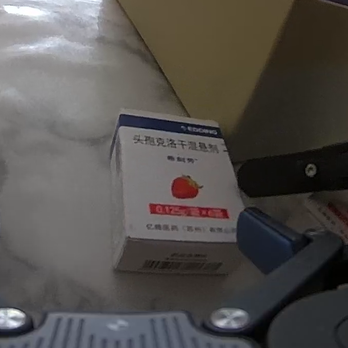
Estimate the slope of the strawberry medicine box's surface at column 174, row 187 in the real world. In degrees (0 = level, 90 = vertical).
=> 1°.
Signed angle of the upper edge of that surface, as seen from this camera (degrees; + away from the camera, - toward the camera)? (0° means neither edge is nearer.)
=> 41
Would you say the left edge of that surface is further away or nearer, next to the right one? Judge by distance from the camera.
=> Nearer.
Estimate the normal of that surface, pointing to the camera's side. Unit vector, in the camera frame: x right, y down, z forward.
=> [0.29, -0.66, -0.70]
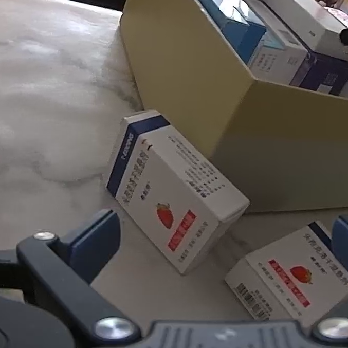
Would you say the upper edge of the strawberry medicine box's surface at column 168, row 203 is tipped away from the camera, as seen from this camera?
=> No.
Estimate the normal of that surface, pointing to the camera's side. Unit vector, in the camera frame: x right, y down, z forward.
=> [-0.68, 0.29, -0.67]
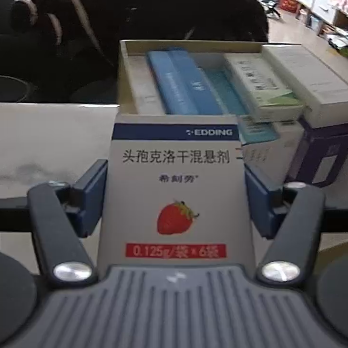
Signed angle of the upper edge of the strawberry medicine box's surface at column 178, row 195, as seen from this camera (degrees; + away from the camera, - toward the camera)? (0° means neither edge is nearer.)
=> 21
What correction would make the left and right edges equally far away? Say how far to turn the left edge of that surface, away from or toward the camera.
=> Turn it toward the camera by 1°.
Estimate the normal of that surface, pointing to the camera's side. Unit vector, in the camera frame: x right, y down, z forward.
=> [-0.03, -0.42, -0.91]
